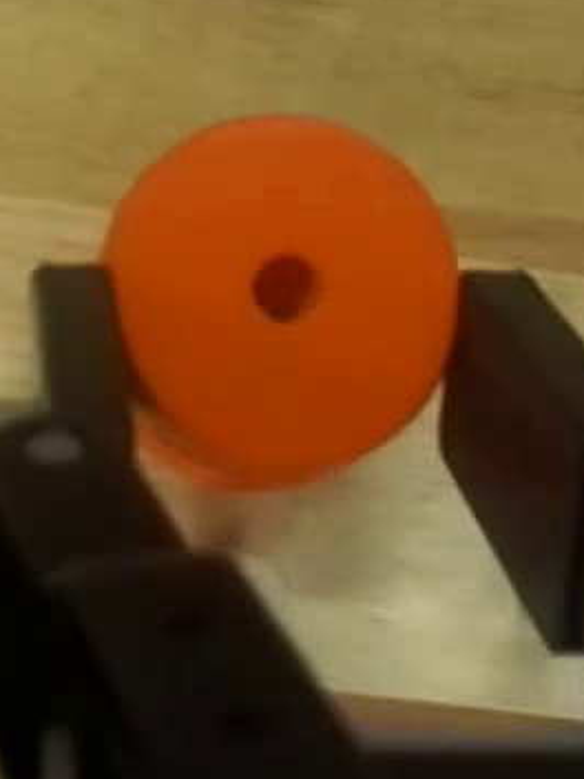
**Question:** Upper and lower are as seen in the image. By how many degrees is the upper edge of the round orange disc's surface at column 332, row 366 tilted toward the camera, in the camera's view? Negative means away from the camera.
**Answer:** -1

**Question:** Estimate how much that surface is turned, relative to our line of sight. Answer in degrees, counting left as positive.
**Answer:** -8

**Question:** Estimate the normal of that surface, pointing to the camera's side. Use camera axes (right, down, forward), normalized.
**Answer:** [0.11, -0.01, -0.99]

